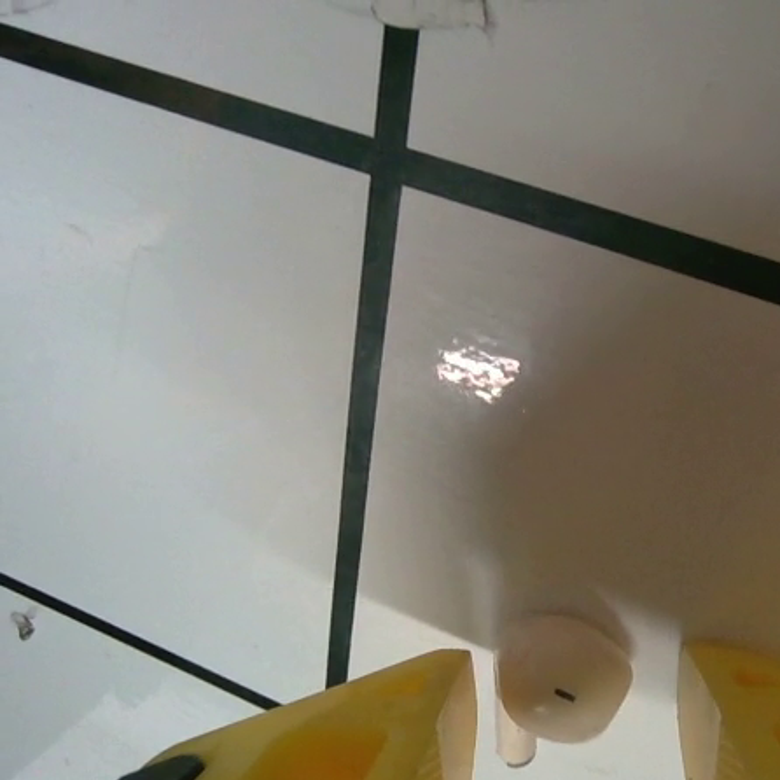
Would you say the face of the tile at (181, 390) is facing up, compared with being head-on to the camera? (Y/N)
N

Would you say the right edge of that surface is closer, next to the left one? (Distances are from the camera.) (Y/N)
Y

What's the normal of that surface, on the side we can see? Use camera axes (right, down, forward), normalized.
(-0.50, 0.38, -0.78)

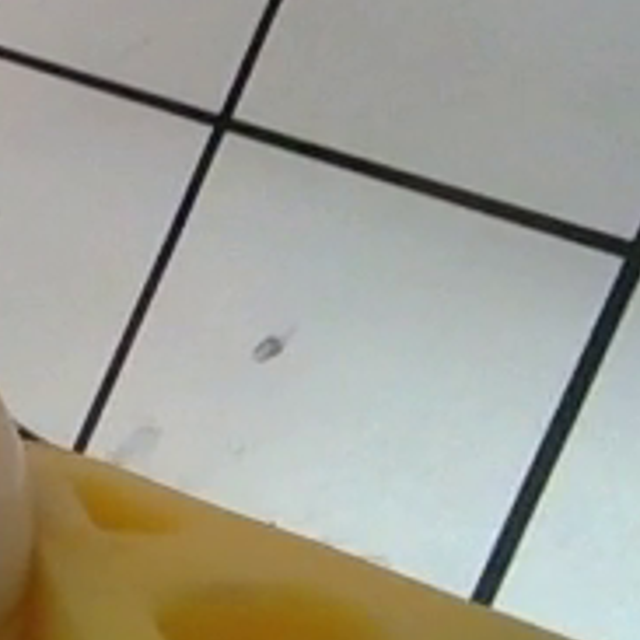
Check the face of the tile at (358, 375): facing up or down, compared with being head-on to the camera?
up

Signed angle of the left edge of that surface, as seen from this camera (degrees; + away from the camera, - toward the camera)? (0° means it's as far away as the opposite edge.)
29

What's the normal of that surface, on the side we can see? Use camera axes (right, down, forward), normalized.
(-0.50, -0.21, -0.84)

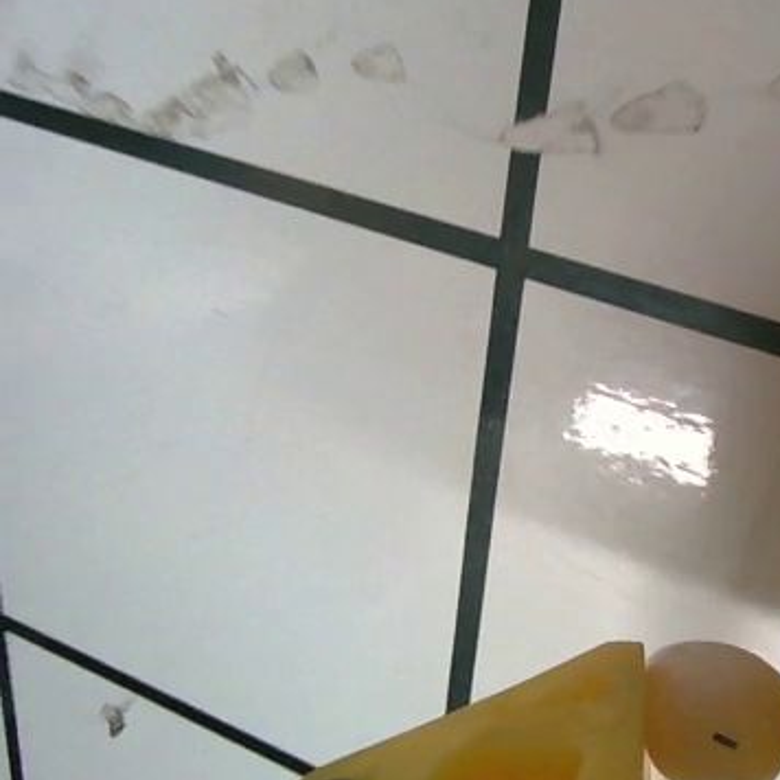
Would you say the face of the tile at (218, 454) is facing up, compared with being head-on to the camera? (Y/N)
N

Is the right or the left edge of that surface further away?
left

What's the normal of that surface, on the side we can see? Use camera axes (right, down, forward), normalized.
(-0.60, 0.31, -0.73)

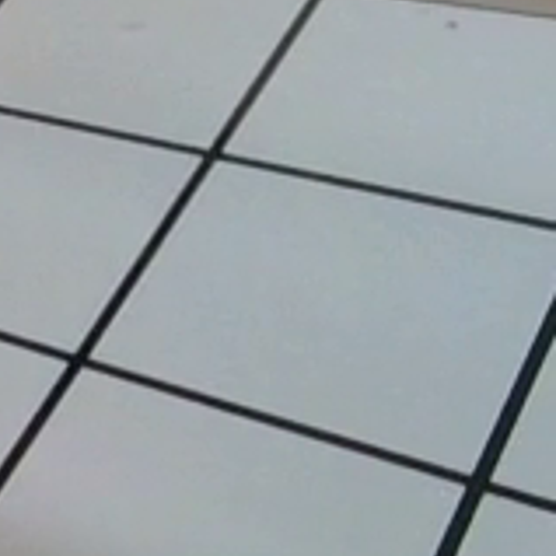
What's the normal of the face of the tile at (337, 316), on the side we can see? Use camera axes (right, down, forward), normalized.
(0.12, -0.72, -0.68)

